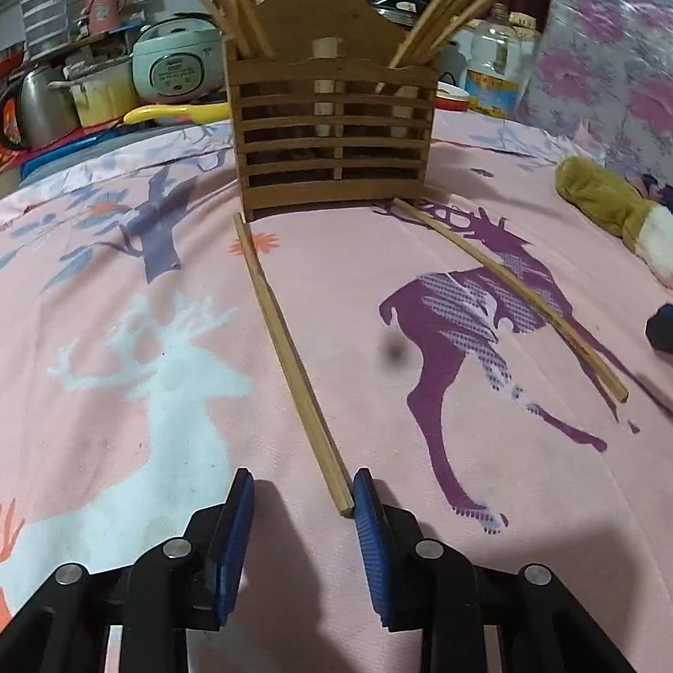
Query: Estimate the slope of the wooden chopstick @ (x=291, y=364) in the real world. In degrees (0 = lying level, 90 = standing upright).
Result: 0°
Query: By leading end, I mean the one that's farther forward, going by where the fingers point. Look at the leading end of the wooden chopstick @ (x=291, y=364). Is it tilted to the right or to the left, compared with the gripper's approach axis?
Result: to the left
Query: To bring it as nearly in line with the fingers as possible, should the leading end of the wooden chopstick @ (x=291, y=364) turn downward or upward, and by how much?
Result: turn it downward by 39°
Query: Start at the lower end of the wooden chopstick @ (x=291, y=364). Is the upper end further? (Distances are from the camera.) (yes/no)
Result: yes
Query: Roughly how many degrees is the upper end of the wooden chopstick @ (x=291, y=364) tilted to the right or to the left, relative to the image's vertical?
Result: to the left by 21°
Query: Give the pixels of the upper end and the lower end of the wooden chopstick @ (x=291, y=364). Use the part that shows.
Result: (x=234, y=214) and (x=350, y=515)
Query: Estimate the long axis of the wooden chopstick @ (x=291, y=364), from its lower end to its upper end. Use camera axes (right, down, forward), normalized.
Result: [-0.36, -0.69, 0.63]
